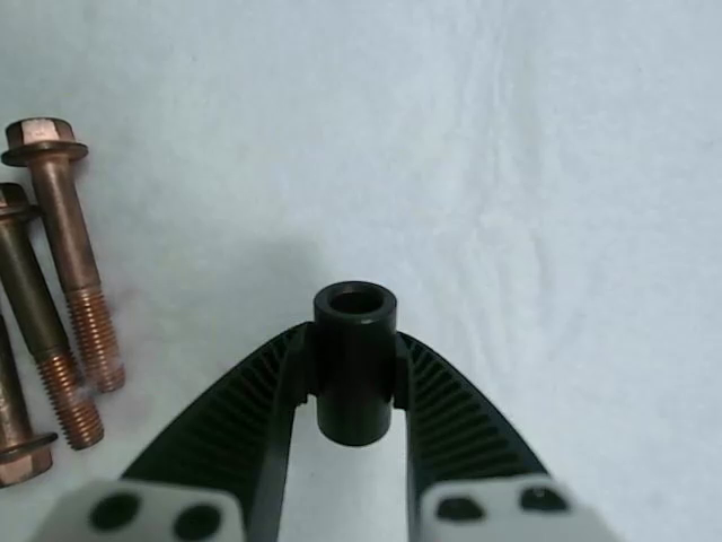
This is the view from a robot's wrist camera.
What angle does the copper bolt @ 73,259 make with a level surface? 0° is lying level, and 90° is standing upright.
6 degrees

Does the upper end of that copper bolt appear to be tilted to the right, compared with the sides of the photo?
No

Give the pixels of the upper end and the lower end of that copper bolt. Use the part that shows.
34,118 and 111,390

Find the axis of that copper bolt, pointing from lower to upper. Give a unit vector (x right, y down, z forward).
[-0.21, -0.97, -0.12]

